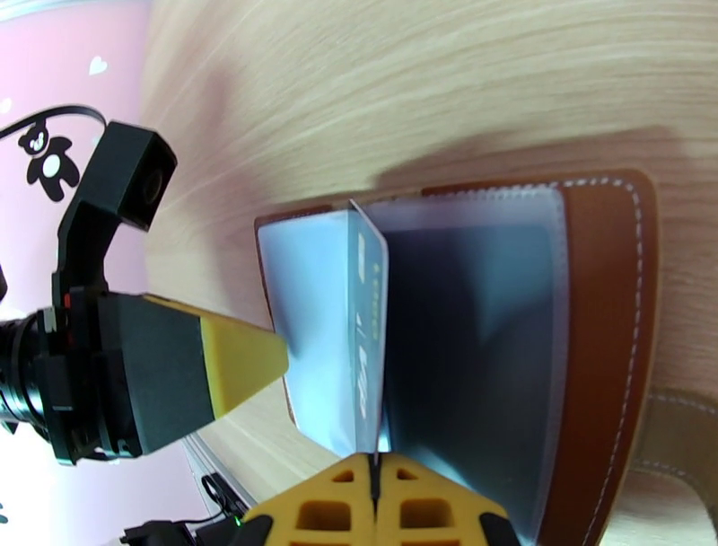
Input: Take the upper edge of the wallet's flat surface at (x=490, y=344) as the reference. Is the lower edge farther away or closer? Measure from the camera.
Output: Farther away.
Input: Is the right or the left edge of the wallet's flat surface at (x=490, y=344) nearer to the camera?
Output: The right edge.
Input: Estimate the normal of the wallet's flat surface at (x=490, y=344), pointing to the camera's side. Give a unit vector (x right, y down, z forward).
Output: [-0.74, 0.09, -0.66]
